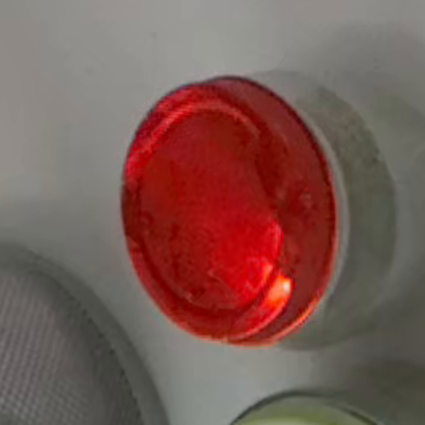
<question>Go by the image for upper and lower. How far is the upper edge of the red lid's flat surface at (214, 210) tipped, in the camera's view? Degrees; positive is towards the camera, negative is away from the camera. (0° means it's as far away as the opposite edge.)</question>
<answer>2</answer>
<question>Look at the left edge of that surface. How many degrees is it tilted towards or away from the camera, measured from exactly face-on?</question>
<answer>33° away</answer>
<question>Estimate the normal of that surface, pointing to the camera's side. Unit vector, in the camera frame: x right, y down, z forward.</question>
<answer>(-0.54, 0.02, -0.84)</answer>
